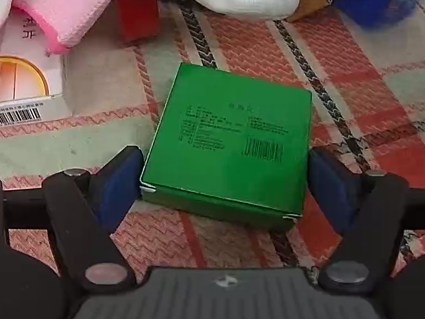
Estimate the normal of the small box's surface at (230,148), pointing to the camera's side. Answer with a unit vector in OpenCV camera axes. x=0.09, y=-0.46, z=-0.88
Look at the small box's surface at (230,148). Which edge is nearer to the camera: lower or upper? Lower
